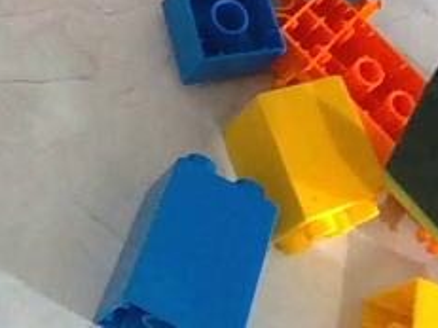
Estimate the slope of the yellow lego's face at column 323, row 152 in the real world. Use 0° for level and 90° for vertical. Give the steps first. Normal (right, down, forward): x=0.30, y=-0.31, z=-0.90
Up: x=0.36, y=-0.31, z=-0.88
Result: 4°
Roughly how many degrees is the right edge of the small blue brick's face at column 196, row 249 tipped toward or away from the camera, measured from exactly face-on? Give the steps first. Normal (right, down, forward): x=0.35, y=-0.30, z=-0.89
Result: away by 20°
